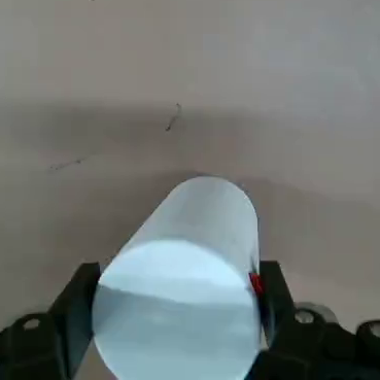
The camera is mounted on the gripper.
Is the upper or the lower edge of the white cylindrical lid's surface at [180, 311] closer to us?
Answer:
Upper
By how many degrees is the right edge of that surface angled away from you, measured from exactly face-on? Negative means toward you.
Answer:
-11
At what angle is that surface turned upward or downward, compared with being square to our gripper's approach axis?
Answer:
0°
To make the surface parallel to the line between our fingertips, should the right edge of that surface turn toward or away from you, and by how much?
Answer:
Turn it away from me by 6°
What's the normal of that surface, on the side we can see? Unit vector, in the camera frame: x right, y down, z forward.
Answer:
x=-0.15, y=0.25, z=-0.96
